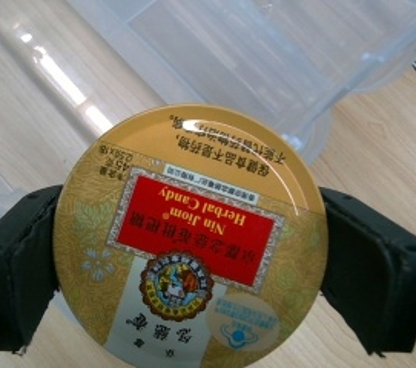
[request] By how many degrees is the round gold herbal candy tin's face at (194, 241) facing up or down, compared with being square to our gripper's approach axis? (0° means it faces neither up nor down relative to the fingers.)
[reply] up by 16°
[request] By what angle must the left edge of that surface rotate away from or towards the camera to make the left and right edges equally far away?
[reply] turn it away from the camera by 6°
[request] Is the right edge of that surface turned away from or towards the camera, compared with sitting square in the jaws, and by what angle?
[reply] towards the camera by 1°
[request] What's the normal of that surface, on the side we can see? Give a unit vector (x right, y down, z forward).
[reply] x=0.14, y=0.04, z=-0.99
